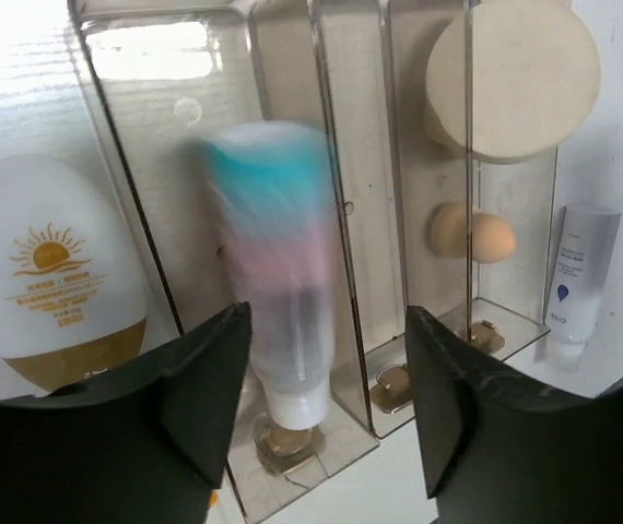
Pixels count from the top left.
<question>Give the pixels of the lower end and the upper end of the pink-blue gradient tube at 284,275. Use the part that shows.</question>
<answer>306,428 and 263,122</answer>
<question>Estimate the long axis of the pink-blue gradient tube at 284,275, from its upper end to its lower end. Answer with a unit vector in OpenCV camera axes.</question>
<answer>[0.10, 0.89, 0.44]</answer>
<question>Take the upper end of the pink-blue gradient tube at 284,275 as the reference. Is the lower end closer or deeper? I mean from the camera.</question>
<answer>deeper</answer>
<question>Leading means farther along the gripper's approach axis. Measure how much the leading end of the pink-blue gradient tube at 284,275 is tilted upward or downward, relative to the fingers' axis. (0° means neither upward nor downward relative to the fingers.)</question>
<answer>up by 66 degrees</answer>
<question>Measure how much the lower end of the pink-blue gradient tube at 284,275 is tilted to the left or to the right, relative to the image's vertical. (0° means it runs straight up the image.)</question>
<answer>right by 8 degrees</answer>
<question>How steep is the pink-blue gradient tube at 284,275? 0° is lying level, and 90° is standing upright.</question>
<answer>4 degrees</answer>
